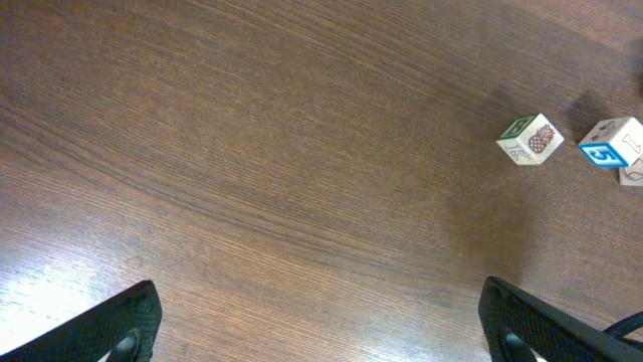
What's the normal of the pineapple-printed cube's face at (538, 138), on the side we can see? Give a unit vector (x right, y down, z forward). [0.04, 0.04, -1.00]
